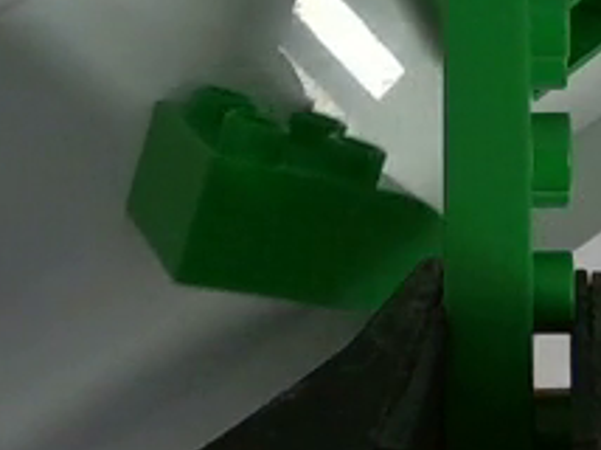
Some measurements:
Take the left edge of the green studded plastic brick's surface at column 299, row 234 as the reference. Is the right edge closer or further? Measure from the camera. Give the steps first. Normal (right, down, forward): (0.30, 0.32, -0.90)
Result: further
